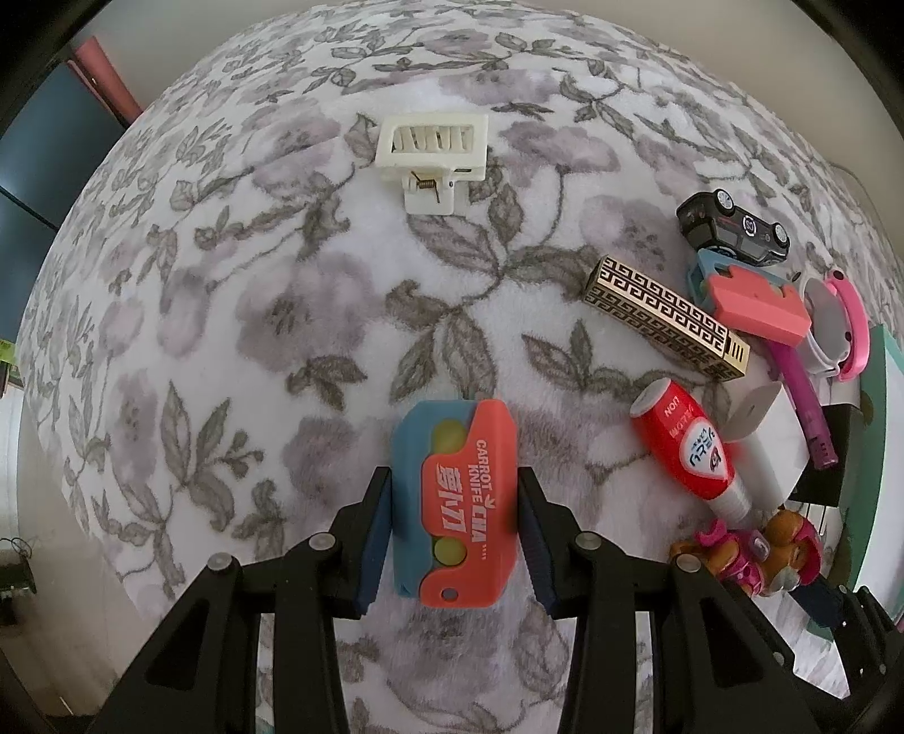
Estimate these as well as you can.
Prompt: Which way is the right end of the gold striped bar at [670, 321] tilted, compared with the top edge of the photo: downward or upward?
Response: Downward.

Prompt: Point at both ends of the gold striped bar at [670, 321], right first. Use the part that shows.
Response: [744, 374] and [591, 275]

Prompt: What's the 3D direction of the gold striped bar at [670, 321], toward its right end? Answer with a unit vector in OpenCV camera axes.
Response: x=0.89, y=0.44, z=-0.14

